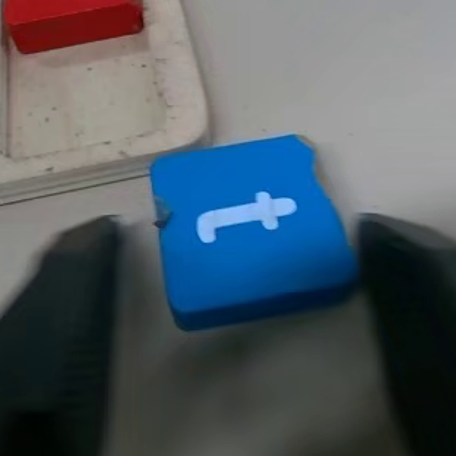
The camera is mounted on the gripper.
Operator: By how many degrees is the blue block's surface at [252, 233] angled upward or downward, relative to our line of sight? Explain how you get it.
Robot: Normal (right, down, forward): x=-0.03, y=-0.47, z=-0.88
Result: upward by 28 degrees
